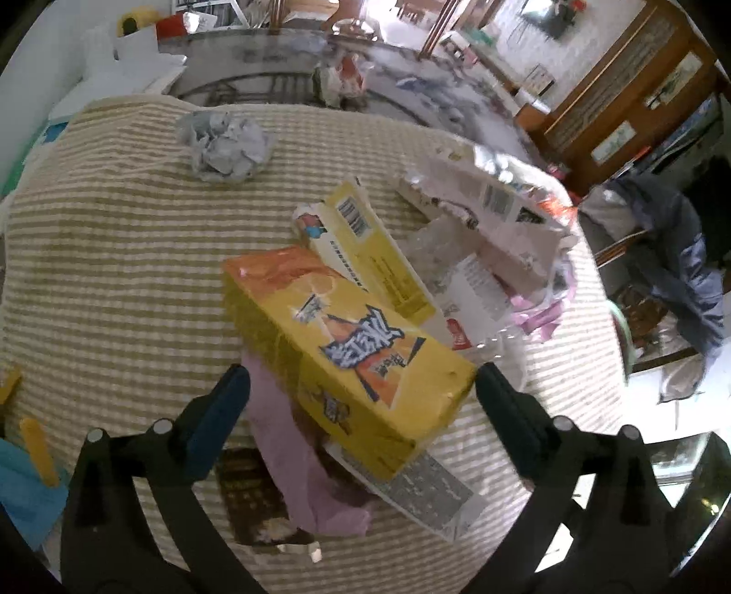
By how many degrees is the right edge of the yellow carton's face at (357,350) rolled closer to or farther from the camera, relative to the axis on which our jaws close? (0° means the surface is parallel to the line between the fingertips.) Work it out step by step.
Normal (right, down, forward): (0.11, -0.76, -0.64)
Line between the fingertips: (1.00, 0.01, 0.02)
Result: 5 deg farther.
